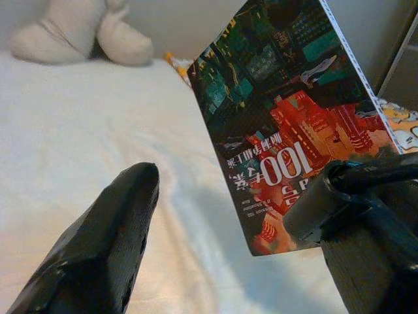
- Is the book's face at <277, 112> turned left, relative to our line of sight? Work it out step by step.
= Normal (right, down, forward): x=-0.77, y=0.11, z=-0.62
Result: yes
